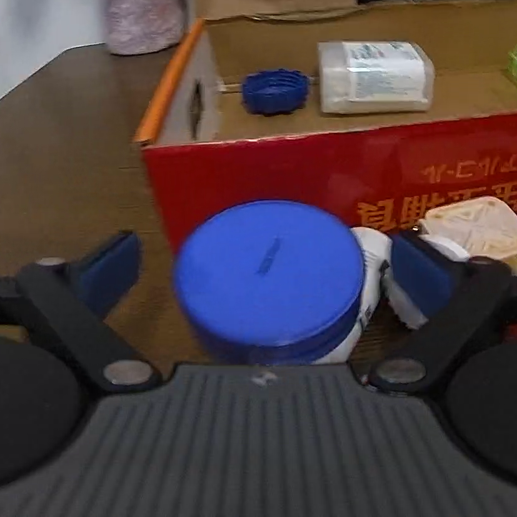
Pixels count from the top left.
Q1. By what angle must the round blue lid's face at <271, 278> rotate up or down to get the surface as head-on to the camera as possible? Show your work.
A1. Normal (right, down, forward): (-0.10, -0.60, -0.79)
Result: Turn it 35 degrees down.

